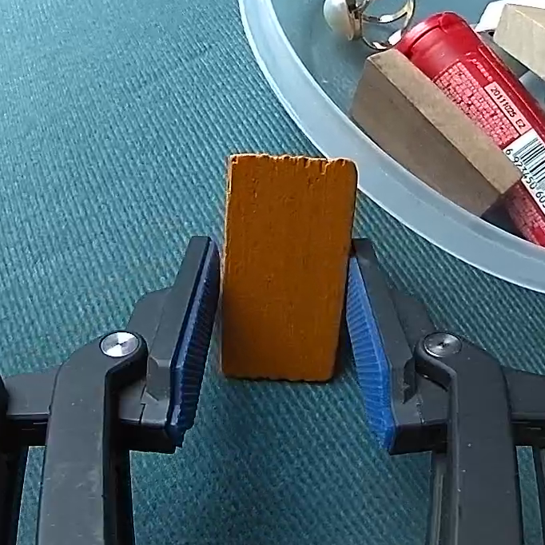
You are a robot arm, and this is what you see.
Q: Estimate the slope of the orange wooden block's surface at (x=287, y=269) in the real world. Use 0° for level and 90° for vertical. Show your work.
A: Normal (right, down, forward): x=0.00, y=0.36, z=-0.93
Up: x=0.11, y=-0.36, z=-0.93
Result: 43 degrees
